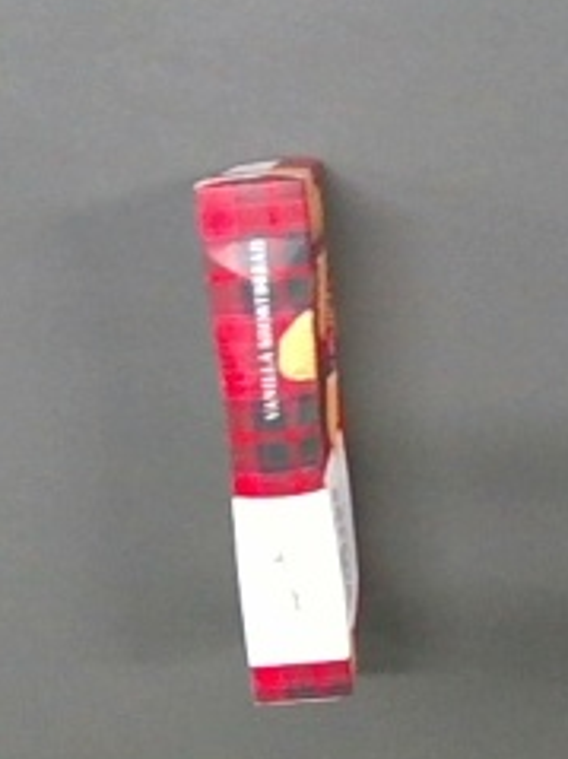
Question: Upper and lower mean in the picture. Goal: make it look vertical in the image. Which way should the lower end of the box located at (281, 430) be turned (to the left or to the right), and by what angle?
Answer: turn it 4° left

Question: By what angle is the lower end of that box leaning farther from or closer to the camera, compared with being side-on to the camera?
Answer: 16° farther

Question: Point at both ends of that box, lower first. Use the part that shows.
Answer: (302, 700) and (261, 161)

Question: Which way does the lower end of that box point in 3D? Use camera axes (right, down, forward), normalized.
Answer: (0.07, 0.97, 0.23)

